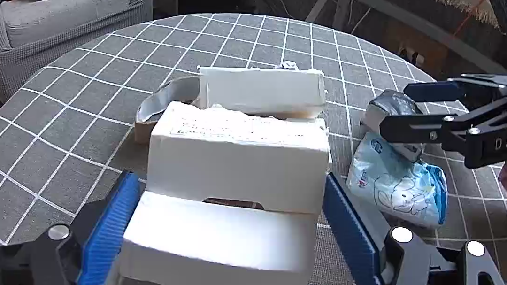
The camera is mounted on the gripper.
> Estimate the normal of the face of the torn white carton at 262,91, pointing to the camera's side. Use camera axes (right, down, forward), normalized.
x=0.23, y=-0.03, z=-0.97
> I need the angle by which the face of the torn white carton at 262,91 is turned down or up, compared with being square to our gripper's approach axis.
26° up
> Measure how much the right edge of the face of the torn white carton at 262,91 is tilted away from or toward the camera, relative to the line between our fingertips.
8° away
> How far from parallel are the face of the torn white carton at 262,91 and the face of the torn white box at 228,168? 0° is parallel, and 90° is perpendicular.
11°
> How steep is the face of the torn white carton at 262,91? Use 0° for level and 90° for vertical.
40°
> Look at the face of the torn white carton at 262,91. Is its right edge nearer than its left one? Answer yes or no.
No
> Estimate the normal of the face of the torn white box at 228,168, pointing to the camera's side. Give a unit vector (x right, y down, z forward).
x=0.05, y=-0.02, z=-1.00
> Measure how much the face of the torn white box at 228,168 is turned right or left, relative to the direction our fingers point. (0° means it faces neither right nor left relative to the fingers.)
3° left
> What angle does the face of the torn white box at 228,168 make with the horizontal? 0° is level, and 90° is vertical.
41°
